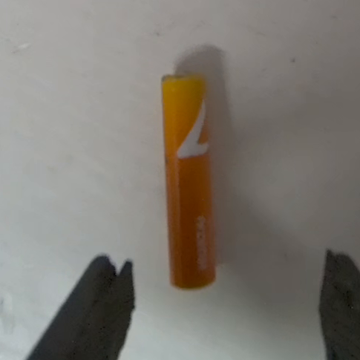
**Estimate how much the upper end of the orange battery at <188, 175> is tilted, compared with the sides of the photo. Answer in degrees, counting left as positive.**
2

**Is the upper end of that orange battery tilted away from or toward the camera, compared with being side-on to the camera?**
Toward the camera.

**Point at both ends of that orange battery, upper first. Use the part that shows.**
<184, 73> and <192, 289>

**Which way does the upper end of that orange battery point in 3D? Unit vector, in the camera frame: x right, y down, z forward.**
x=-0.05, y=-0.97, z=-0.24

